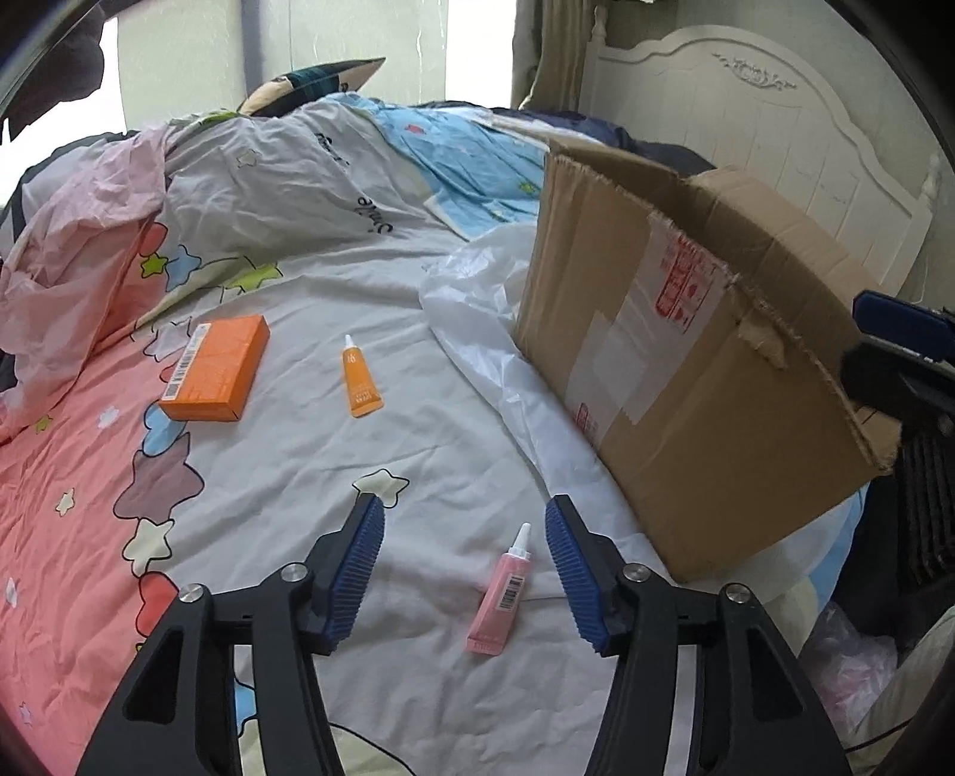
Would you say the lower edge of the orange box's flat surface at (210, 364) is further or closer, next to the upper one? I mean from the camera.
Closer.

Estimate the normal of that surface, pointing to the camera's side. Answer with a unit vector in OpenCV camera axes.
(0.12, -0.63, -0.77)

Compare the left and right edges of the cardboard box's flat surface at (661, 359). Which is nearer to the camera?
Right.

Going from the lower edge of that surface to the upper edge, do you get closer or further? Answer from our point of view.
Closer.

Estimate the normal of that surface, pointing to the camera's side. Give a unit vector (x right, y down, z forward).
(-0.89, 0.28, -0.36)

